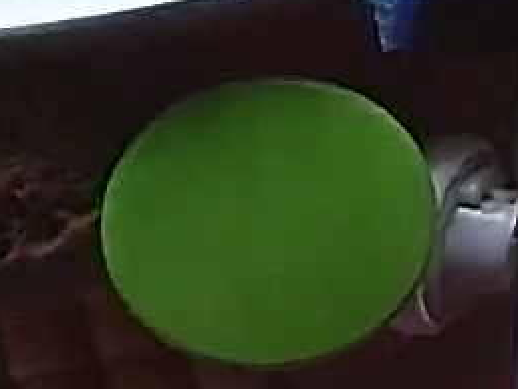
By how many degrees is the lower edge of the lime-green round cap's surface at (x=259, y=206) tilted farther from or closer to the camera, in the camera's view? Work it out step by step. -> Normal (right, down, forward): (0.14, 0.02, -0.99)
Result: 2° farther from the camera
